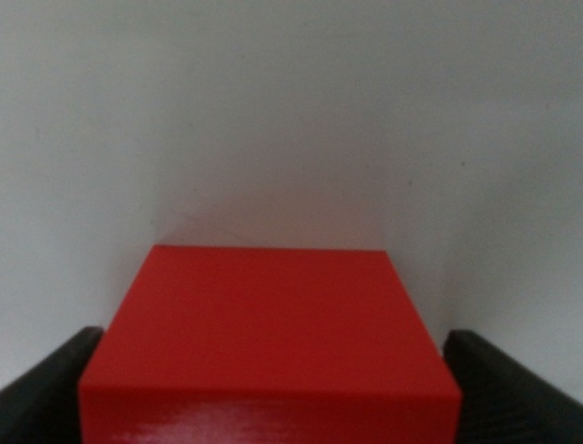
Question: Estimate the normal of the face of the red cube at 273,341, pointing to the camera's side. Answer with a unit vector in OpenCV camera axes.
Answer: (0.05, -0.92, -0.40)

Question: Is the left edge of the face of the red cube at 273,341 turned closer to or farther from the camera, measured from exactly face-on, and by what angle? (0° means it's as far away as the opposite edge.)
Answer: Closer to the camera by 4°

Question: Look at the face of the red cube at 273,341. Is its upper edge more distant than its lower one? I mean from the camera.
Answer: Yes

